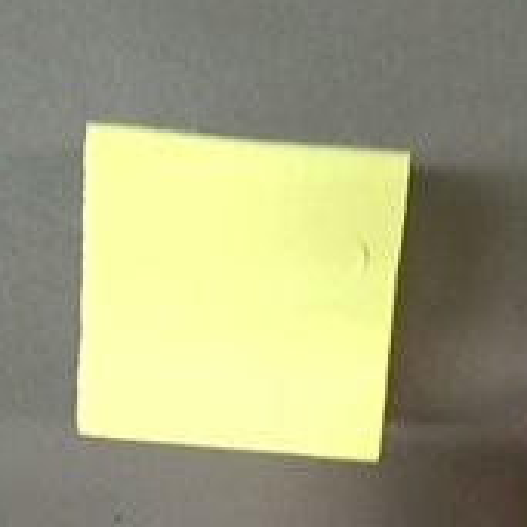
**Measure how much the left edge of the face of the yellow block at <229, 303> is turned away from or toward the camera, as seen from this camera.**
6° away

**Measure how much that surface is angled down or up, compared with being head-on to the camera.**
4° down

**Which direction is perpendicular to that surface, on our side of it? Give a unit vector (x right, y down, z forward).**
[-0.08, 0.04, -1.00]

